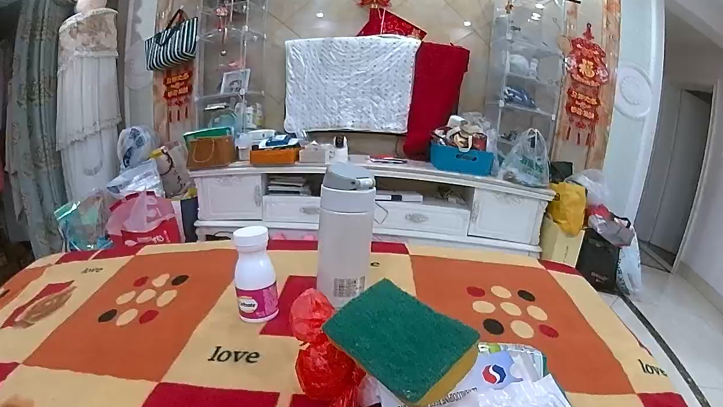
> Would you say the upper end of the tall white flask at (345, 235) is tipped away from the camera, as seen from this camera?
No
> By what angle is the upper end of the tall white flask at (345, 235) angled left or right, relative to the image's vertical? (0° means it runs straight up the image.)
Right by 5 deg
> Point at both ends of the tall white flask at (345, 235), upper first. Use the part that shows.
(352, 163) and (339, 307)
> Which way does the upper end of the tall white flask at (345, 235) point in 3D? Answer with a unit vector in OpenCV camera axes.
[0.10, -0.97, -0.23]
